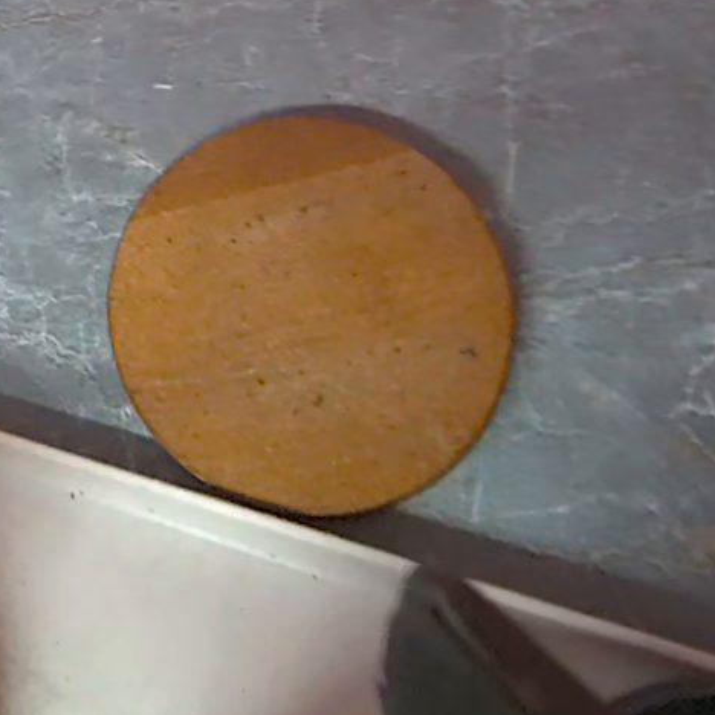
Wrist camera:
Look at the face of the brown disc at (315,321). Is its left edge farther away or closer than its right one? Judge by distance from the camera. Farther away.
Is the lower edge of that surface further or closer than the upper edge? Closer.
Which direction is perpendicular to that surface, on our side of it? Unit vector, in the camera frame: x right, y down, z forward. (-0.10, -0.25, -0.96)
